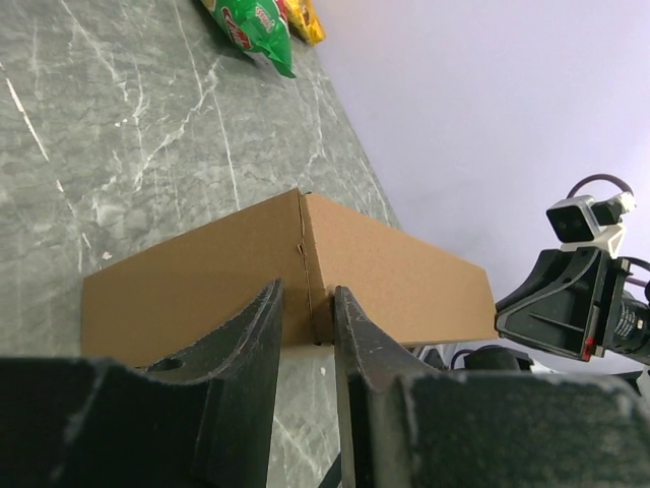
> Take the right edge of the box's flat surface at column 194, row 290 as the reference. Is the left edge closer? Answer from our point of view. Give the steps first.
Normal (right, down, forward): [-0.57, -0.25, -0.79]
Result: No.
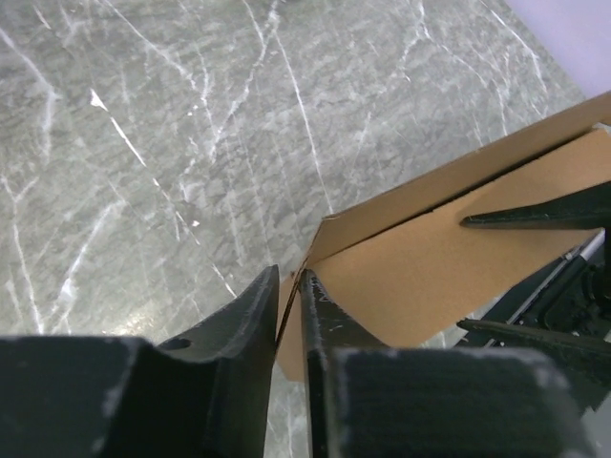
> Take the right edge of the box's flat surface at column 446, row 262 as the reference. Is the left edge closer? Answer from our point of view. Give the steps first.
Normal (right, down, forward): [0.20, -0.35, -0.92]
Result: Yes.
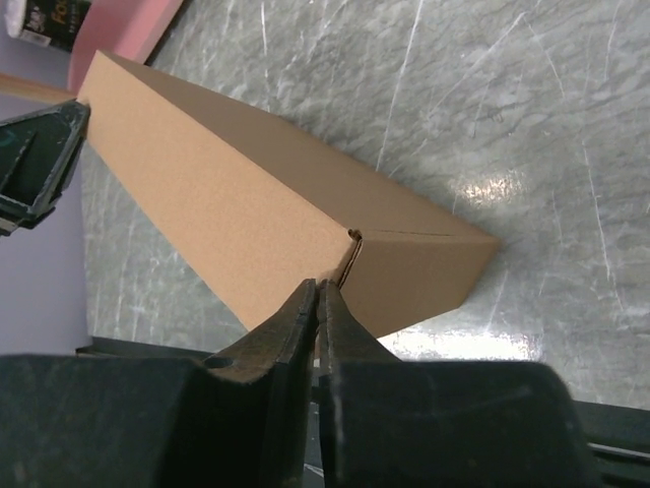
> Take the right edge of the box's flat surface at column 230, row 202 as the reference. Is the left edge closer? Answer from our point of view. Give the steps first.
Normal (right, down, forward): [-0.59, -0.06, -0.80]
Result: No.
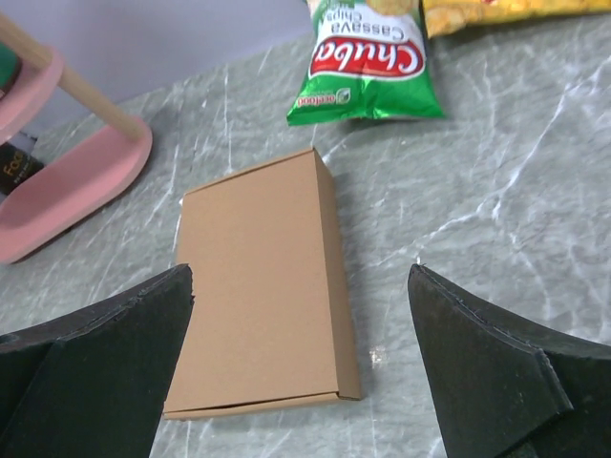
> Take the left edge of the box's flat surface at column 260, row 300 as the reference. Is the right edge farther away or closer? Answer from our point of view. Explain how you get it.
Normal (right, down, forward): [-0.40, -0.41, -0.82]
Result: Closer.
